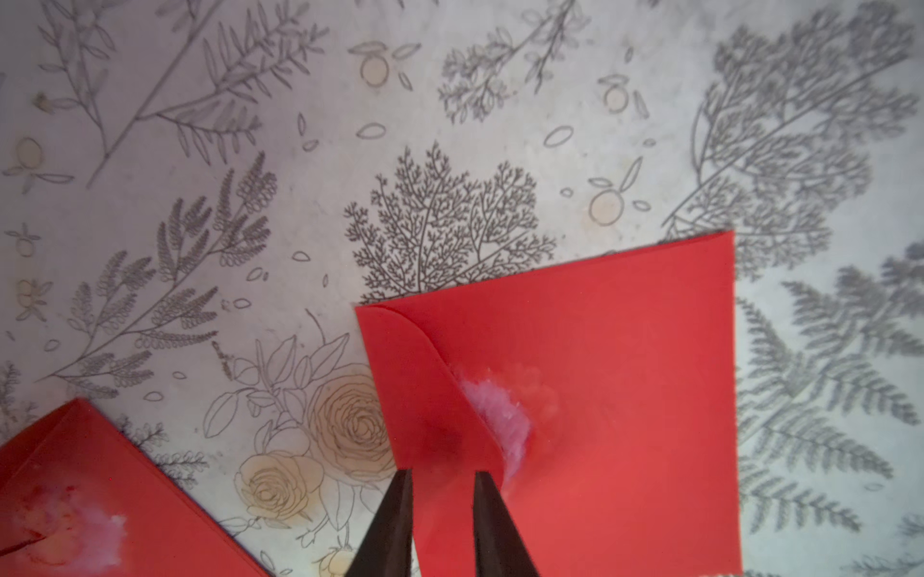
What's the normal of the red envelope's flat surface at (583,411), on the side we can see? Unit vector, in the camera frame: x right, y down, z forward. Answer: (-0.01, 0.18, -0.98)
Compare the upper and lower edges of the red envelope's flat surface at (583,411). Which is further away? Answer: Lower.
